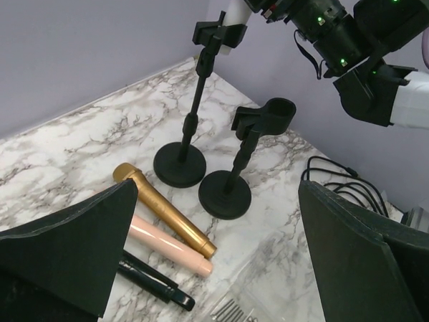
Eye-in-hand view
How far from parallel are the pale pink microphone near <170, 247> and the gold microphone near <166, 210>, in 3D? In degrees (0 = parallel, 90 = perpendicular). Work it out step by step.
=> Ends: left <128, 223>; right <211, 272>
Axis, right to left (right, down, forward): (-0.87, -0.49, 0.10)
Other ends: lower <211, 256>; upper <122, 163>
Other axis, upper to lower: (0.71, 0.68, -0.19)
Result: 15 deg.
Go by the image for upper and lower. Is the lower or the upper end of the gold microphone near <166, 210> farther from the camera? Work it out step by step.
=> Ends: upper <122, 163>; lower <211, 256>
Axis, lower to upper (right, down, forward): (-0.71, -0.68, 0.19)
Result: The upper end.
